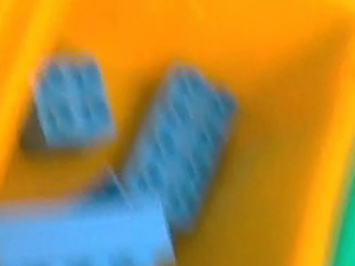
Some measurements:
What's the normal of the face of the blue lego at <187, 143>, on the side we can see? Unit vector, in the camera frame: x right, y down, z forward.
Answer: [0.52, -0.40, -0.75]
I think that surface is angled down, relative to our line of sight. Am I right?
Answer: No.
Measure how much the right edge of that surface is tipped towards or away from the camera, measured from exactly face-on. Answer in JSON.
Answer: {"direction": "away", "degrees": 35}
